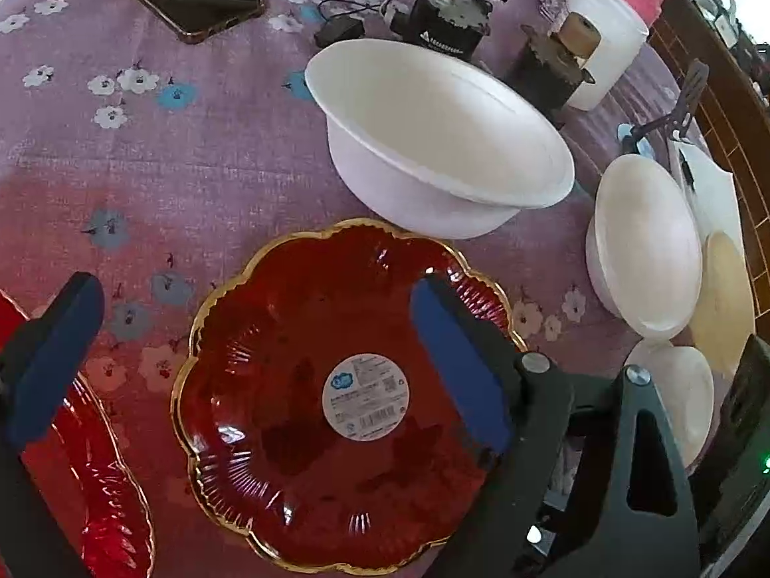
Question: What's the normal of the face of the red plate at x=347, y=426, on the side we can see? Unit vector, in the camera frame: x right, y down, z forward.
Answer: [0.38, -0.28, -0.88]

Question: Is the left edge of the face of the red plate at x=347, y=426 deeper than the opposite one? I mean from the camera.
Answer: no

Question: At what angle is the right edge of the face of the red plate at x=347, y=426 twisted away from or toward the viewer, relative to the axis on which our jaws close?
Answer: away by 6°

